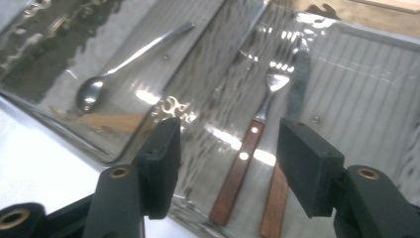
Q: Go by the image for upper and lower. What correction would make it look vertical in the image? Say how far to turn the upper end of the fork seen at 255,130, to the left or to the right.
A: turn it 22 degrees left
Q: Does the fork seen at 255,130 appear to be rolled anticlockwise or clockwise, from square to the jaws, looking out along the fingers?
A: clockwise
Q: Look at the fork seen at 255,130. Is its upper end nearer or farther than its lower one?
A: farther
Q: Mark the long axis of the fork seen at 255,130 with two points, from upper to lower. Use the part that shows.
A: 295,33 and 216,224
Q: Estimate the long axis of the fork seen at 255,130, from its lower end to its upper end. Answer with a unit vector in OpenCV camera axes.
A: (0.42, -0.86, 0.29)
